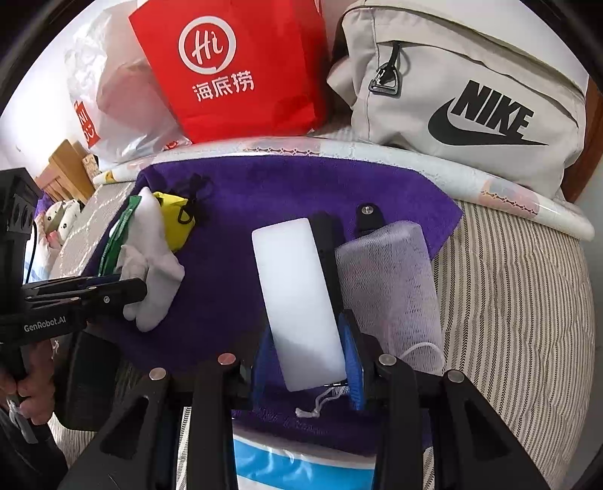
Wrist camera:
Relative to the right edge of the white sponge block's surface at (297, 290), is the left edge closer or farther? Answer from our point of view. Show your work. Normal (right, down, forward): [-0.14, -0.33, -0.93]
Result: Farther
